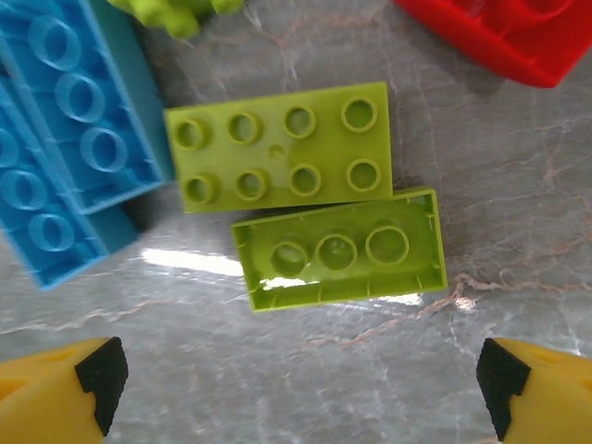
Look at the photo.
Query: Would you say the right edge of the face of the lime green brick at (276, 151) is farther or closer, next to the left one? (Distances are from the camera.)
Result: closer
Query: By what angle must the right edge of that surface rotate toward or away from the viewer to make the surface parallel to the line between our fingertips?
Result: turn it away from the viewer by 10 degrees
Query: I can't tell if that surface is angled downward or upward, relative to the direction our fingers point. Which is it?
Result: upward
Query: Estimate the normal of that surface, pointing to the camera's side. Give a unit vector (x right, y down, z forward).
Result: [-0.18, 0.25, -0.95]
